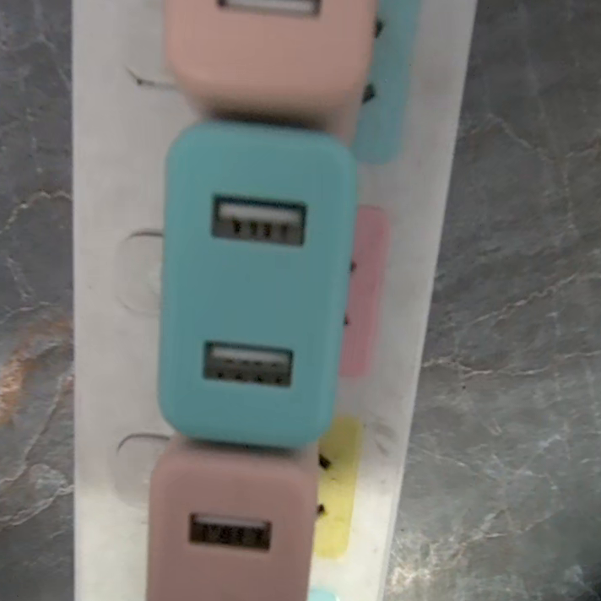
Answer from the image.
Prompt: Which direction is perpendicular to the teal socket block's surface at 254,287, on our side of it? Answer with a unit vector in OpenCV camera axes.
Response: (0.00, 0.02, -1.00)

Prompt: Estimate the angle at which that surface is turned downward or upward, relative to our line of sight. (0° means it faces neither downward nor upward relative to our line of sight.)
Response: 0 deg

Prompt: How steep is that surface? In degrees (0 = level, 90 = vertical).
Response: 4 deg

